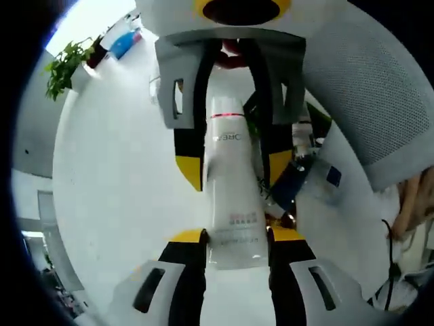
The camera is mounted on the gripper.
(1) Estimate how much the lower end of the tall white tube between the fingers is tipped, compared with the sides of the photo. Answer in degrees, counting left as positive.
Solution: -5
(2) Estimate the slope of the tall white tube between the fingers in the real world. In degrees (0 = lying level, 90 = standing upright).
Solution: 12°
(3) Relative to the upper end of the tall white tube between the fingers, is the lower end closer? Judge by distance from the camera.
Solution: Yes
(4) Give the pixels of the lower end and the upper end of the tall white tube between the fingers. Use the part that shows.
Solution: (240,268) and (225,96)
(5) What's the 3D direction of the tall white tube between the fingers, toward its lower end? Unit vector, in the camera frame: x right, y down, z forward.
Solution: [0.05, 0.92, -0.39]
